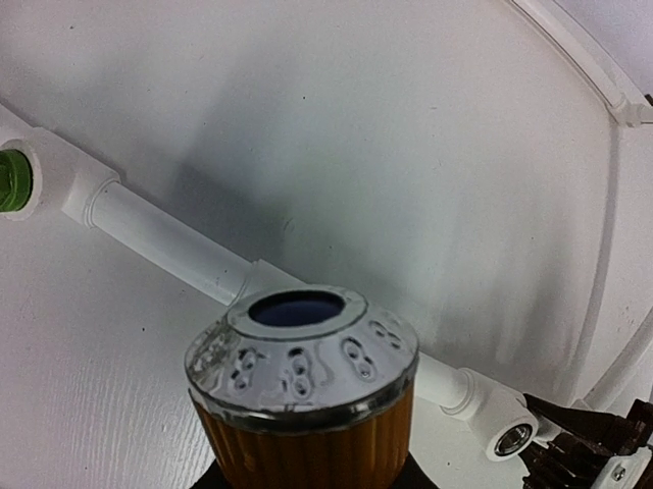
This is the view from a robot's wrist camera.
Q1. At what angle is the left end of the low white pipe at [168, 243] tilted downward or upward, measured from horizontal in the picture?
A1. up by 34°

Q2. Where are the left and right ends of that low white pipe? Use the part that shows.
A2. [98, 195] and [240, 289]

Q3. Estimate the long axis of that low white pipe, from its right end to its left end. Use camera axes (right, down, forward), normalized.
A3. (-0.83, -0.53, -0.19)

